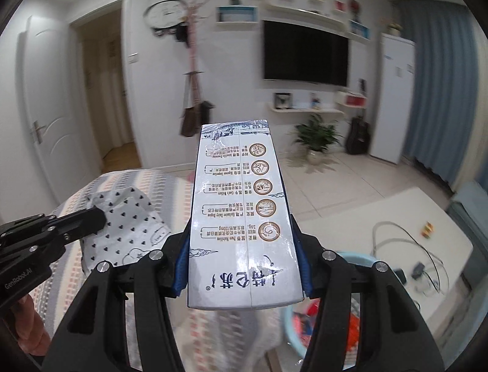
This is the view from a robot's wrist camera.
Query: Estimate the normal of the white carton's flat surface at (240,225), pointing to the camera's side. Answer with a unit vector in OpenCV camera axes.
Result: (-0.03, -0.55, -0.84)
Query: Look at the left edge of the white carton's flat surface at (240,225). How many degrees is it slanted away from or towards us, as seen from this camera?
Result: Away by 3 degrees.
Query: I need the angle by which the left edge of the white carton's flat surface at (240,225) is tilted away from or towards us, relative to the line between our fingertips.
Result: Away by 2 degrees.
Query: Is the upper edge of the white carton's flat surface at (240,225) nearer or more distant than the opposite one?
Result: More distant.
